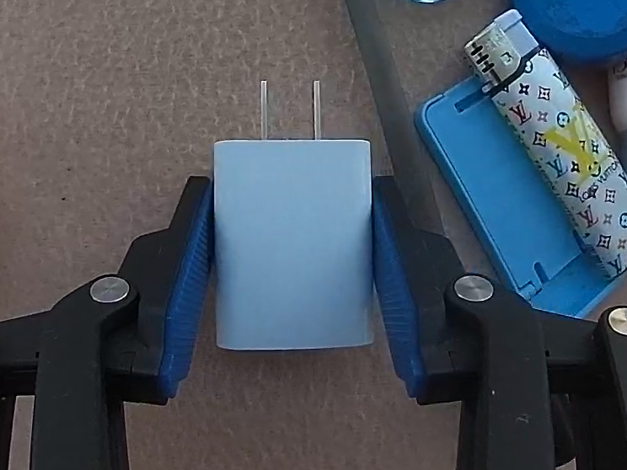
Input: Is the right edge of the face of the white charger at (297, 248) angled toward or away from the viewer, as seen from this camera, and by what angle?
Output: 2 degrees away from the viewer
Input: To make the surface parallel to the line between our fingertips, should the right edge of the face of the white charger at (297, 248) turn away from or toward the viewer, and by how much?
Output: 0 degrees
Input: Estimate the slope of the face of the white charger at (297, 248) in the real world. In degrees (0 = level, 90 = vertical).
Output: 6 degrees
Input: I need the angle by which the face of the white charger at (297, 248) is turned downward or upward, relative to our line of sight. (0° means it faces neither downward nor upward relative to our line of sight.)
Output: 5 degrees downward
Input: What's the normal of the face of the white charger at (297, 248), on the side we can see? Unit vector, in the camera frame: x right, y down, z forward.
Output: x=0.06, y=0.06, z=-1.00
